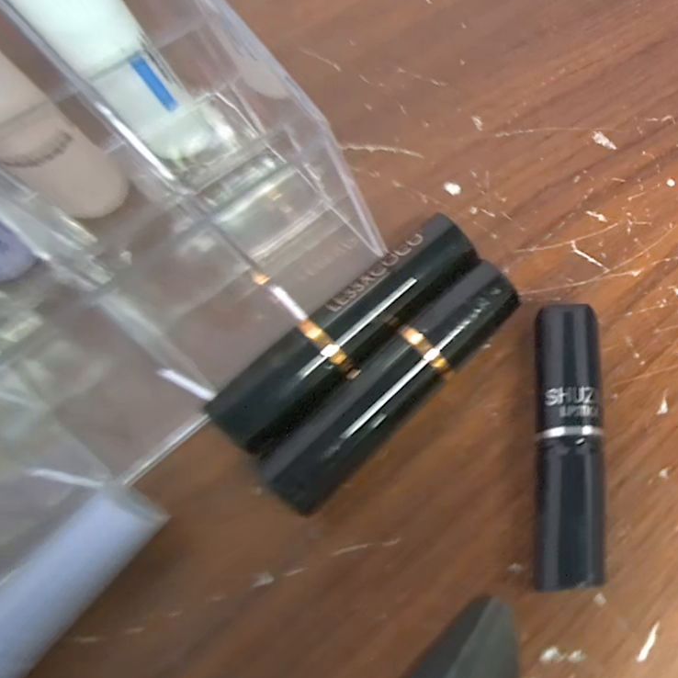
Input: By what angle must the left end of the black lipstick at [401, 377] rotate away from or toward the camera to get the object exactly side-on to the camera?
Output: turn it away from the camera by 3 degrees
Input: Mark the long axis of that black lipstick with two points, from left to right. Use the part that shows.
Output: [280, 497] and [504, 276]
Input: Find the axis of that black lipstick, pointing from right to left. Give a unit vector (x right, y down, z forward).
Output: (-0.73, 0.69, -0.03)
